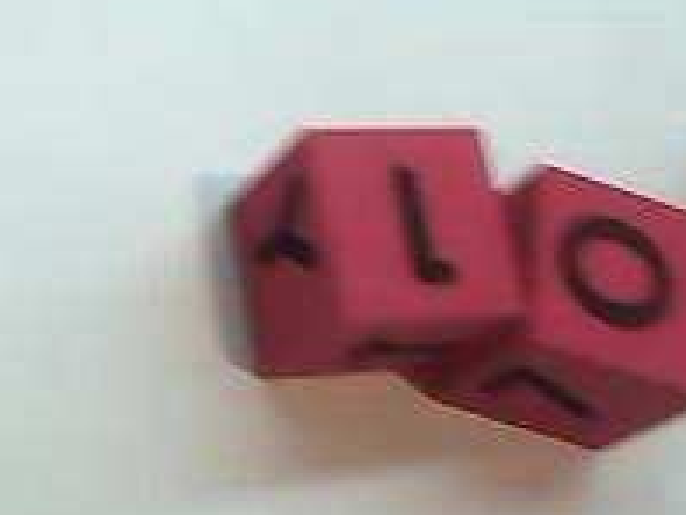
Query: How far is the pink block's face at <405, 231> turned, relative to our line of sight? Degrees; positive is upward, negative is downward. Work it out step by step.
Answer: Normal (right, down, forward): x=0.40, y=-0.35, z=-0.85
Result: 24
